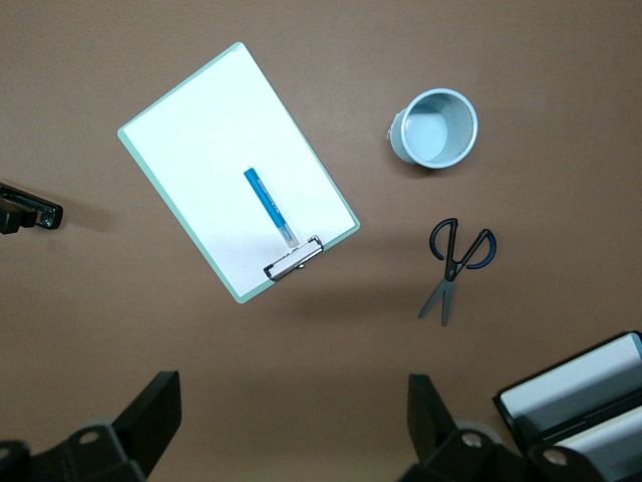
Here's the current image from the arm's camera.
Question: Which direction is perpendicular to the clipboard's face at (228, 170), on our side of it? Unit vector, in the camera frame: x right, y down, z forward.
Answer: [-0.04, 0.17, -0.99]

